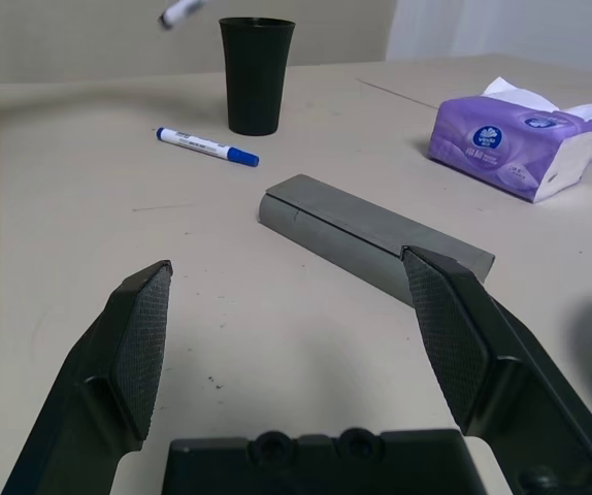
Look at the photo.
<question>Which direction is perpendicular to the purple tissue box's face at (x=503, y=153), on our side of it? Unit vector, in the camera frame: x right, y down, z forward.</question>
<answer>x=-0.76, y=0.26, z=-0.59</answer>
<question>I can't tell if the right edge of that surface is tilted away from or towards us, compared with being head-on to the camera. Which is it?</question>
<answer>Towards.</answer>
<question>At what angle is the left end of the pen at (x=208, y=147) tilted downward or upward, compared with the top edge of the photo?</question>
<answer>16 deg up.</answer>
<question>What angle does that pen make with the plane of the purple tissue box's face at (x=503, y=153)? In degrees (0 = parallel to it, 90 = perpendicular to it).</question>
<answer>25 deg.</answer>
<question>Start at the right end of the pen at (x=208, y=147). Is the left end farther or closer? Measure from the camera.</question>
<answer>Farther.</answer>
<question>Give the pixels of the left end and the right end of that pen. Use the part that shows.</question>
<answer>(x=156, y=132) and (x=258, y=161)</answer>
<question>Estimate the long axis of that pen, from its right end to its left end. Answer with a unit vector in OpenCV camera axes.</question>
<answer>x=-0.90, y=-0.33, z=0.29</answer>
